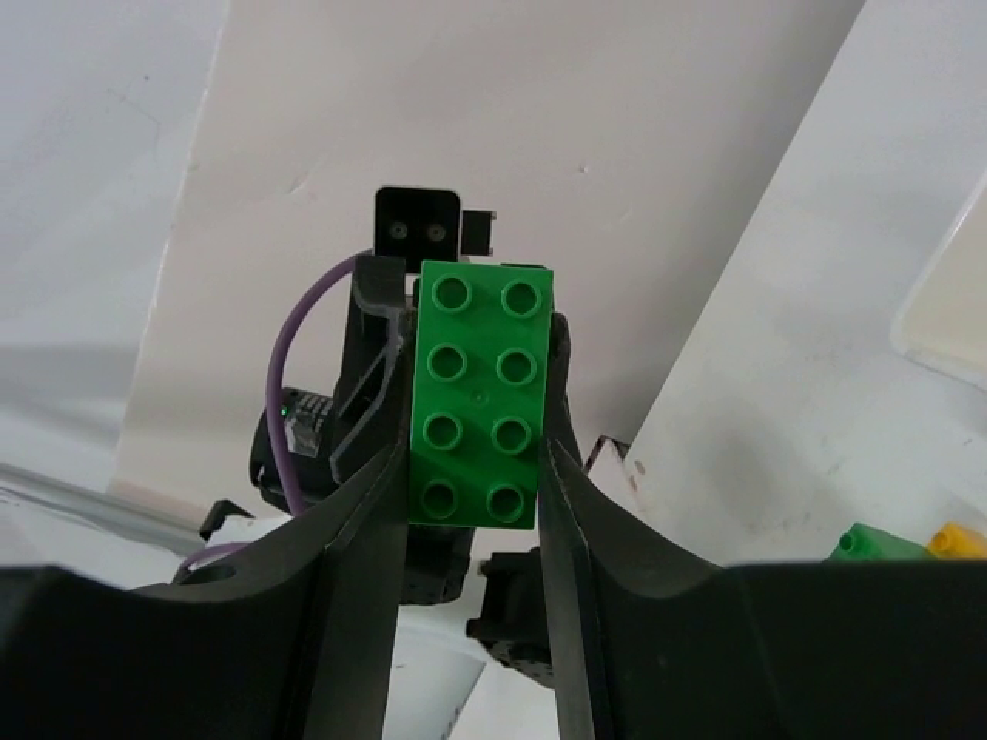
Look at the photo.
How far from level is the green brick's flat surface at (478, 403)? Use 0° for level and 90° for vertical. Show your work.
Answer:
Normal (right, down, forward): [-0.01, 0.03, -1.00]
Up: [-0.92, -0.35, -0.15]
Result: 81 degrees
